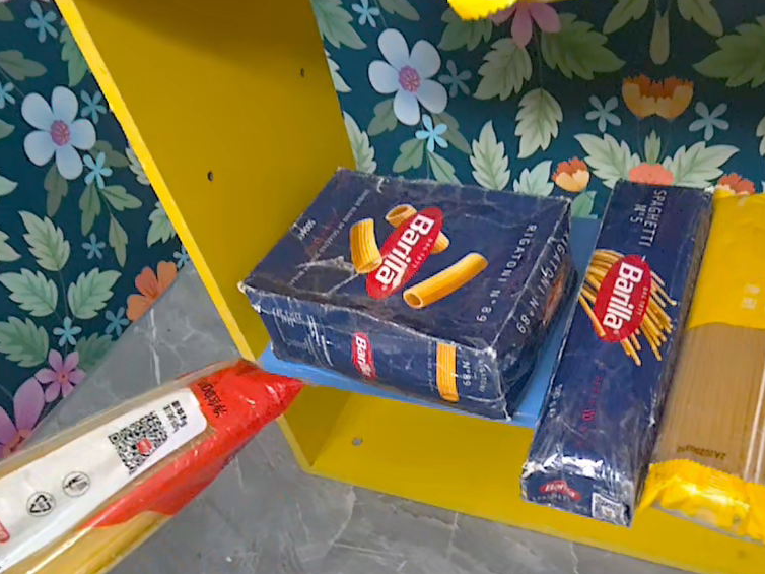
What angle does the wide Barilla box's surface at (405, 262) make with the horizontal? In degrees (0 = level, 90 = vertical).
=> 2°
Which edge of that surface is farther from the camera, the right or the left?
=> the left edge
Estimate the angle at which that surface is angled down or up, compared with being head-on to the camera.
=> up by 52°
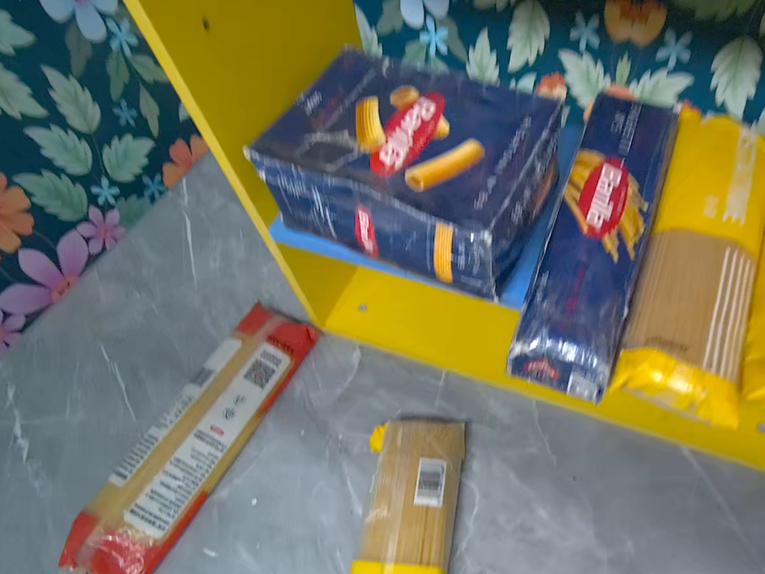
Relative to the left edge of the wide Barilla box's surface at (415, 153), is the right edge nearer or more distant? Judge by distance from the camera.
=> nearer
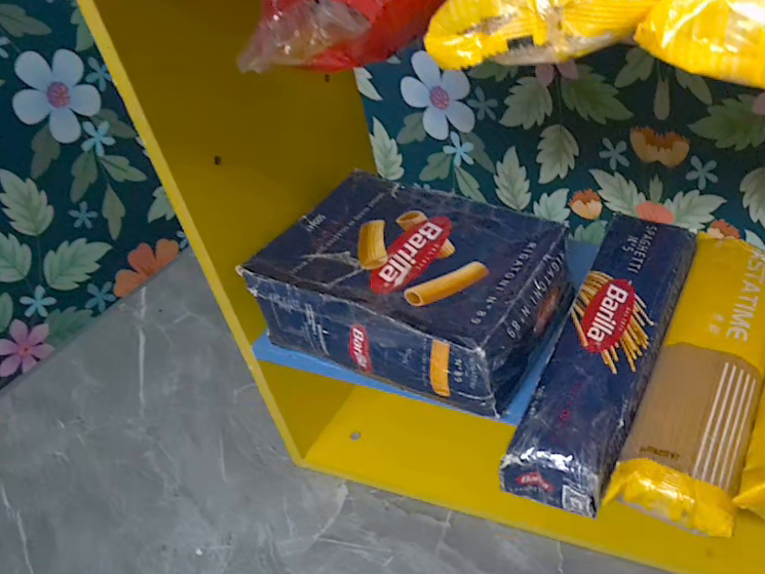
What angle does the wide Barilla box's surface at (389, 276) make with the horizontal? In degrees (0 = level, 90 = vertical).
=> 2°
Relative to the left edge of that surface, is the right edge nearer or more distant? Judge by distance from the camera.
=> nearer
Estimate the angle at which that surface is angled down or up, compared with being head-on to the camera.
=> up by 52°
